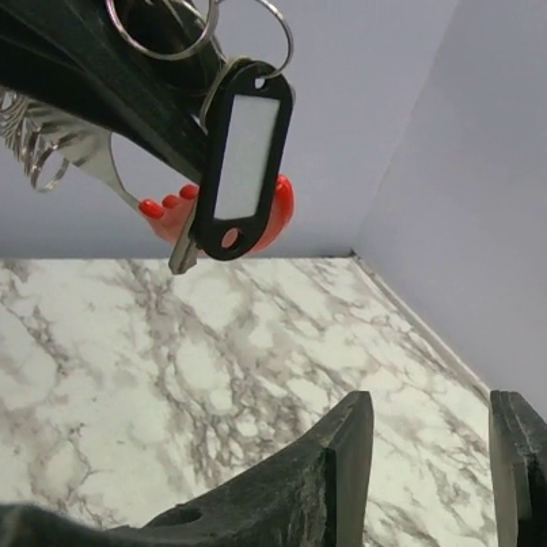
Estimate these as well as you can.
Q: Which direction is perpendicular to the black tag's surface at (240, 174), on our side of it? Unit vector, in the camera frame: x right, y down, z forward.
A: (0.49, 0.41, -0.77)
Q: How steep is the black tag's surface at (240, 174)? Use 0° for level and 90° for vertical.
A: 77°.
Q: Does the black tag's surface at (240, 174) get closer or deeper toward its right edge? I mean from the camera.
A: Deeper.
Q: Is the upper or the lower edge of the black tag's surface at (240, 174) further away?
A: Lower.
